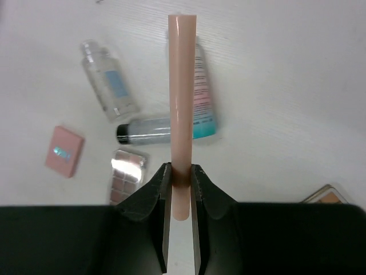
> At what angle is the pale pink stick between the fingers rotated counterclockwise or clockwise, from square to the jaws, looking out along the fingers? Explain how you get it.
Ends: upper [182, 15]; lower [180, 220]
Axis, lower to upper (right, down, forward): (0.01, -0.87, -0.49)
Fingers: (0.00, -0.76, 0.65)
Result: 1 degree CW
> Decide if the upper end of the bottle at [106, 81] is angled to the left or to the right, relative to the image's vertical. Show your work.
Ends: upper [88, 40]; lower [123, 119]
Result: Left
